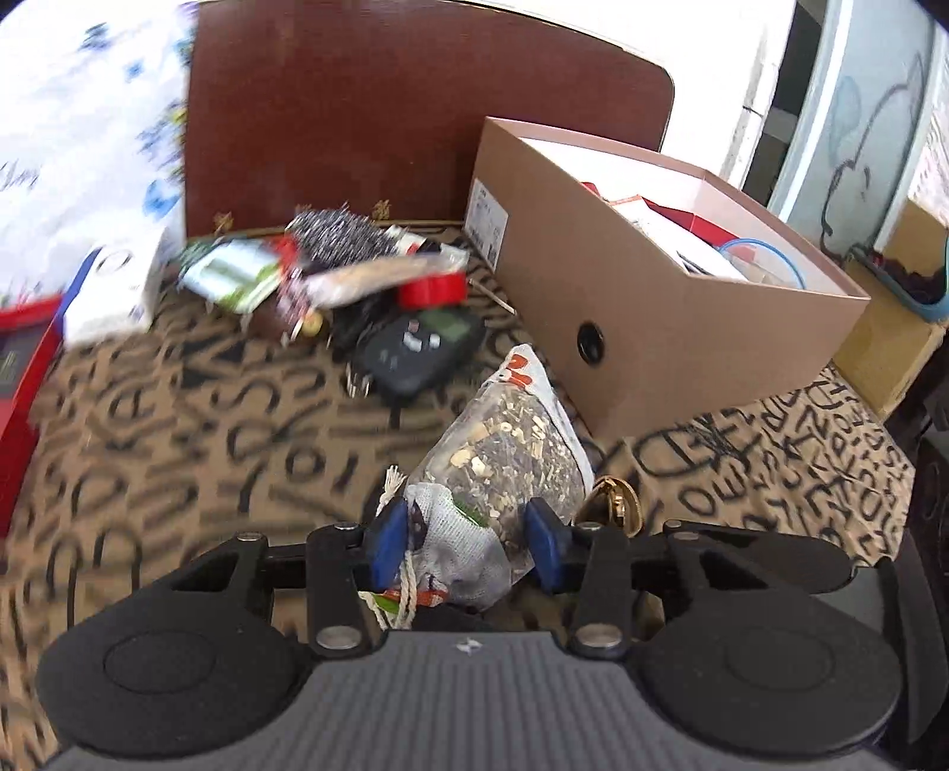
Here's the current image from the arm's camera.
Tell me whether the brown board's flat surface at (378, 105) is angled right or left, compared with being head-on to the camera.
Right.
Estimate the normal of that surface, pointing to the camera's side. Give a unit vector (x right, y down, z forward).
(0.36, 0.65, -0.67)
